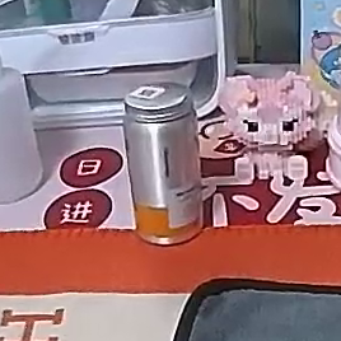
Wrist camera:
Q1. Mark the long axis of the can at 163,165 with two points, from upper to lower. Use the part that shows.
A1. 158,86 and 169,245

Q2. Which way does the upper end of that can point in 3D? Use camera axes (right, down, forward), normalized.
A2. (-0.07, -0.90, -0.43)

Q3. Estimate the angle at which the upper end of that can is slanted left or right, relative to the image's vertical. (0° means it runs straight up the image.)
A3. Left by 4 degrees

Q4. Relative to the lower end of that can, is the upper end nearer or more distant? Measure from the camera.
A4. Nearer

